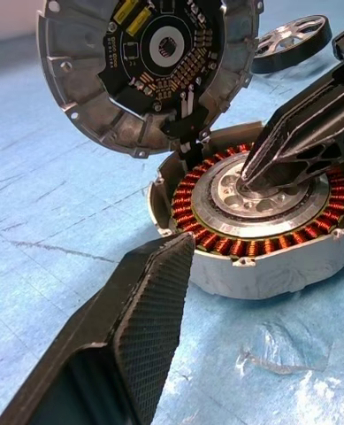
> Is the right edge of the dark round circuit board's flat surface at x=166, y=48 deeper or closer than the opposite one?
Deeper.
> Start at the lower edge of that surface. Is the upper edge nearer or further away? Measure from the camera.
Nearer.
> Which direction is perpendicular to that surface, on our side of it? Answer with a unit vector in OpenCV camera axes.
(0.56, 0.57, -0.61)
